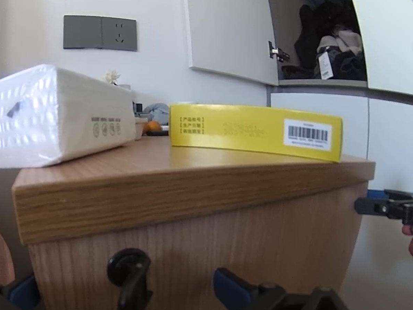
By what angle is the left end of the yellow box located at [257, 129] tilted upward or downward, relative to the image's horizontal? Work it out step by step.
Ends: left [169, 123]; right [343, 143]
Result: upward by 7 degrees

